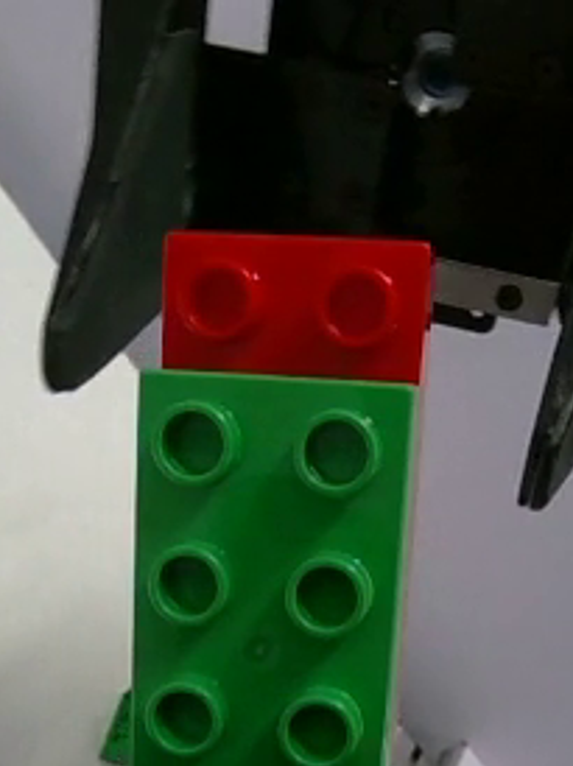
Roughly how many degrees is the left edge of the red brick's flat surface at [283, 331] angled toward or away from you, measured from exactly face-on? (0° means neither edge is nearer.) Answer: Away by 7 deg.
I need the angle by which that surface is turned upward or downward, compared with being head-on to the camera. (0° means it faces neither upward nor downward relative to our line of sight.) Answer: Up by 6 deg.
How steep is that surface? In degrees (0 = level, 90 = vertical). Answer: 71 deg.
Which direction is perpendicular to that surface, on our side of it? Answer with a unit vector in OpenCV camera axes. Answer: x=-0.11, y=-0.06, z=-0.99
